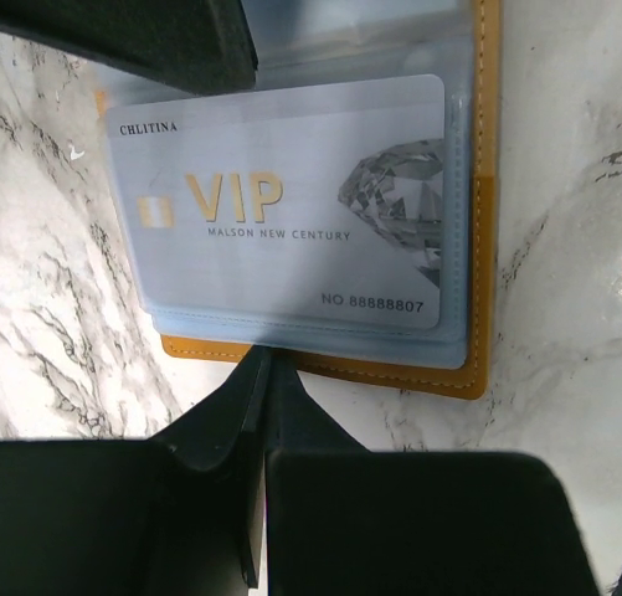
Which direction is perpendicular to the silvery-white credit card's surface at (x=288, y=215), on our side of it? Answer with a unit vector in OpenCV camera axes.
[-0.30, 0.44, -0.85]
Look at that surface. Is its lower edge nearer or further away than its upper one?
further away
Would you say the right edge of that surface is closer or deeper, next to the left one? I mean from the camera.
closer
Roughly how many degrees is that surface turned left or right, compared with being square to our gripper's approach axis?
left by 21 degrees
